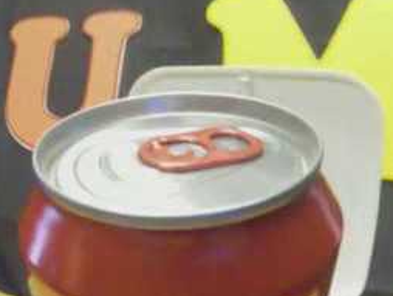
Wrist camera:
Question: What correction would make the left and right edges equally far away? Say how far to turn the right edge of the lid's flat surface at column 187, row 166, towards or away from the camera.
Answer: Turn it away from the camera by 3°.

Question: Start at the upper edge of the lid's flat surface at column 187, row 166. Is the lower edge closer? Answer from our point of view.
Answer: Yes.

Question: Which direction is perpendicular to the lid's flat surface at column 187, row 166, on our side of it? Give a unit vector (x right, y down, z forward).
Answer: x=-0.02, y=-0.85, z=-0.53

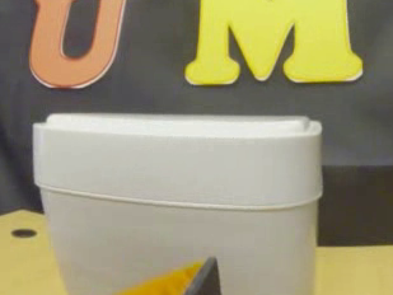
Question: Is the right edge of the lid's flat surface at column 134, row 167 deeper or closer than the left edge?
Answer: Closer.

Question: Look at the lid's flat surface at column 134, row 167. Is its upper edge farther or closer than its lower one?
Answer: Closer.

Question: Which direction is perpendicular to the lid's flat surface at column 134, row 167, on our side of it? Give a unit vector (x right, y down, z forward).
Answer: x=-0.29, y=0.15, z=-0.95

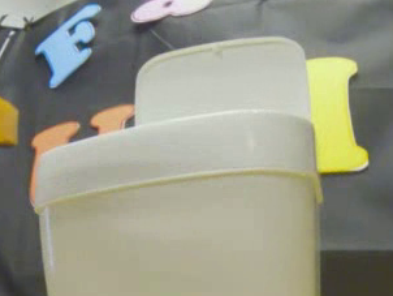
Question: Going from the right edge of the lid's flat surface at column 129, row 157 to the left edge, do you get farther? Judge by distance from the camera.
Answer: Yes.

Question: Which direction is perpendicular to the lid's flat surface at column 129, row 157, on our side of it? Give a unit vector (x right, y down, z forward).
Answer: x=-0.30, y=-0.28, z=-0.91

